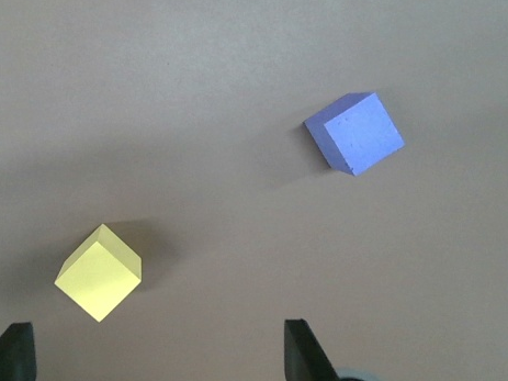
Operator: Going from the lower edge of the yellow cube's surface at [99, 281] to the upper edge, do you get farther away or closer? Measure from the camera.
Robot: closer
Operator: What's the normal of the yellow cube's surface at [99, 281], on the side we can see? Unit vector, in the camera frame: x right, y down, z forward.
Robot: (0.22, 0.18, -0.96)
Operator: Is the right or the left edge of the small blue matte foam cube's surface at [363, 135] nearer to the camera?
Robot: the left edge
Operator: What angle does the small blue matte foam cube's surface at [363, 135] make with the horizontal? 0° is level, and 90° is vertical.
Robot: 2°
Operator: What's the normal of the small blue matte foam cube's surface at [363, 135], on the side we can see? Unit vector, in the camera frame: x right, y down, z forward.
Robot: (0.18, 0.19, -0.96)
